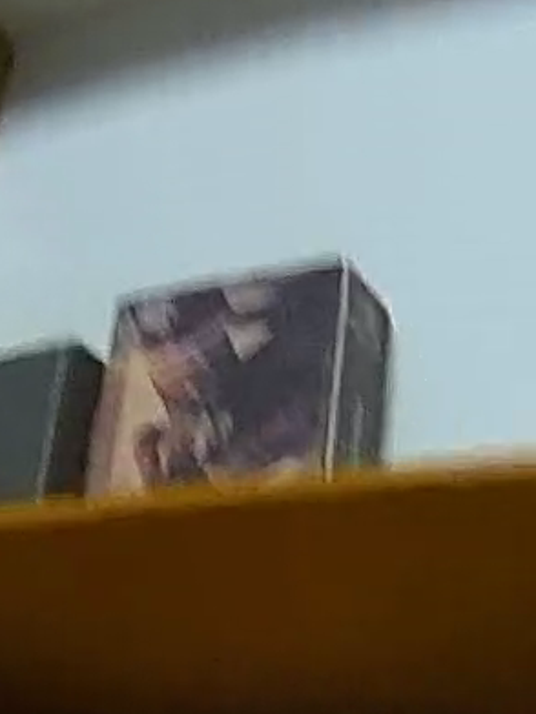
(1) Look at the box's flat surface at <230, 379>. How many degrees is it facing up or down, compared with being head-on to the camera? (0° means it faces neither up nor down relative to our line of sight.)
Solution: up by 27 degrees
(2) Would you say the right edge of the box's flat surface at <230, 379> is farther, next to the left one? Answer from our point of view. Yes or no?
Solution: no
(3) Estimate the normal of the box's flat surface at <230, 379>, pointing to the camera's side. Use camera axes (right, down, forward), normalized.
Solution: (-0.47, -0.41, -0.78)
